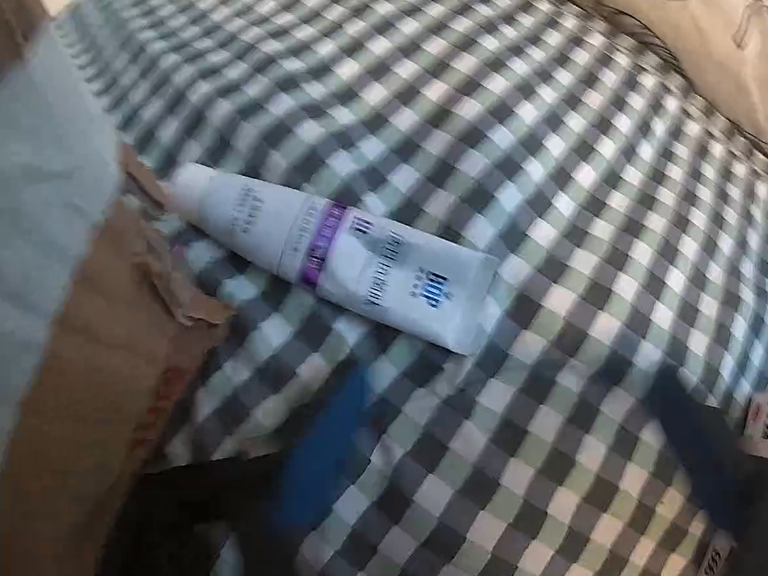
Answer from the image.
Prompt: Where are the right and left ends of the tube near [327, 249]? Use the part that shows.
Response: [492, 311] and [169, 182]

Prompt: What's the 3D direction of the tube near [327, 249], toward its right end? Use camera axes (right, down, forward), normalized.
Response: [0.93, 0.35, -0.08]

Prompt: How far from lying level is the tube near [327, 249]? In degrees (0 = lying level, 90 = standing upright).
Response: 2 degrees

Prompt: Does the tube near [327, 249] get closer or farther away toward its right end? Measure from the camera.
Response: Closer

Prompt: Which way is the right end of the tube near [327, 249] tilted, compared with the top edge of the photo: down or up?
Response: Down

